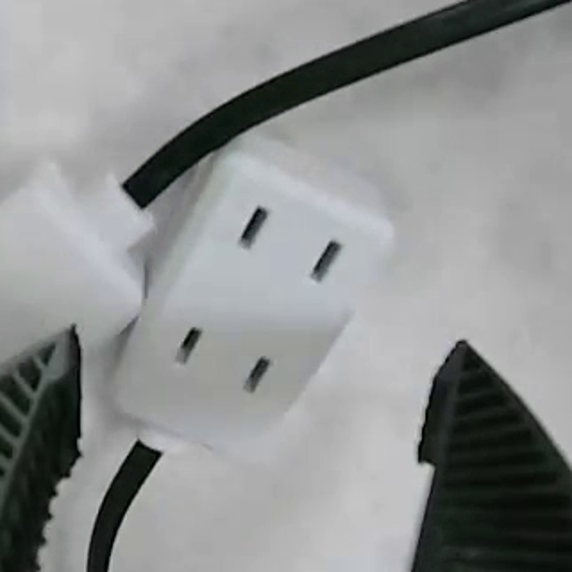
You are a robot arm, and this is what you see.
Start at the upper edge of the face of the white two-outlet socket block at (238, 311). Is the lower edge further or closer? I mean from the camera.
Further
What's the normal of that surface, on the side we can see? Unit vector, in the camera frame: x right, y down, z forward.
[0.12, 0.54, -0.84]
